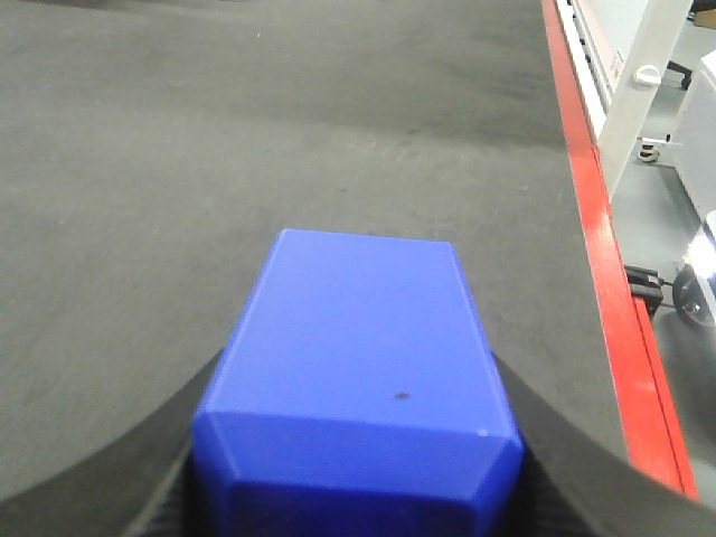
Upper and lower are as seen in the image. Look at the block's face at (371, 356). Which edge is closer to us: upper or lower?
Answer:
Lower.
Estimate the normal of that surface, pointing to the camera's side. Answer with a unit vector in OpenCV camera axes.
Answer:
[0.07, -0.89, -0.44]
